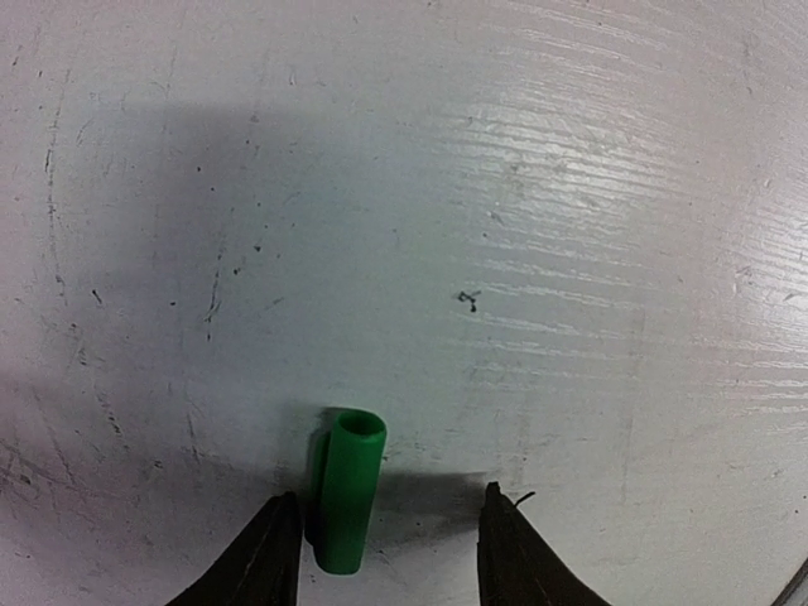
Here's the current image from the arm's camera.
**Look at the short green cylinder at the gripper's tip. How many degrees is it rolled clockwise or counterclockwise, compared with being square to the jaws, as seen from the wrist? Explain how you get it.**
Ends: upper (x=360, y=410); lower (x=334, y=574)
Axis, lower to upper (right, down, forward): (0.18, -0.95, -0.24)
Fingers: (-0.02, -0.45, 0.90)
Result: Clockwise by 10°

